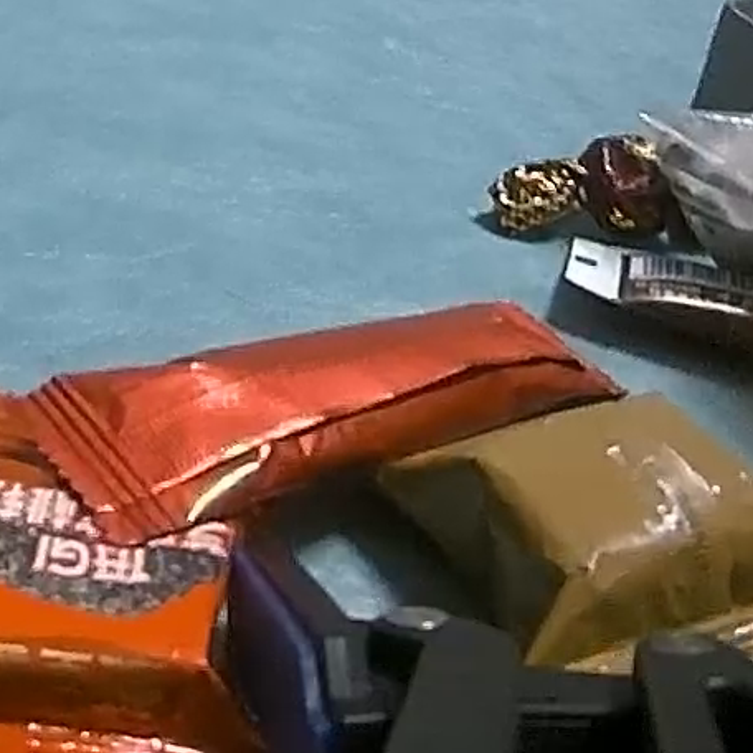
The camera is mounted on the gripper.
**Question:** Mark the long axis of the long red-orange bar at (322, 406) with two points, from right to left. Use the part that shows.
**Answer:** (605, 327) and (36, 477)

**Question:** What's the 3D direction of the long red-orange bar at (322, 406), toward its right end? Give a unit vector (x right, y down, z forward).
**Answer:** [0.73, -0.18, 0.66]

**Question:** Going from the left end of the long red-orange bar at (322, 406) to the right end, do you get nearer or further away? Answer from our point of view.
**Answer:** Further away

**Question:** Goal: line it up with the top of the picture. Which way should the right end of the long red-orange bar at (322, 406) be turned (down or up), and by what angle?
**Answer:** Turn it down by 15 degrees

